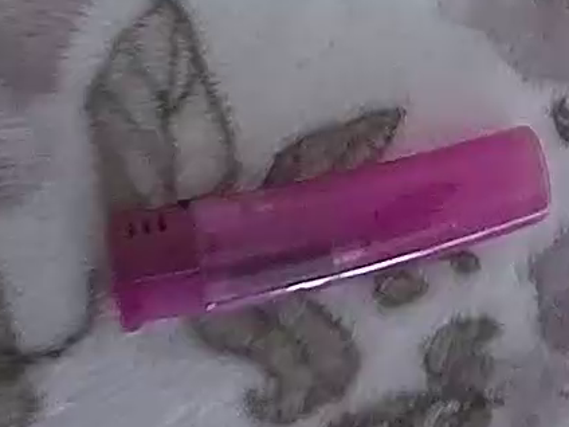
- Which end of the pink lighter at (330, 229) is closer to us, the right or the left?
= Left
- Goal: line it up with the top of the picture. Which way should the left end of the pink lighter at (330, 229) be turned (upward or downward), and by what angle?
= Turn it up by 15 degrees
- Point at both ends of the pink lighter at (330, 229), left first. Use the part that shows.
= (110, 278) and (545, 162)
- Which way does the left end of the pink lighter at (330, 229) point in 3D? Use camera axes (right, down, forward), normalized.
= [-0.95, 0.23, -0.22]
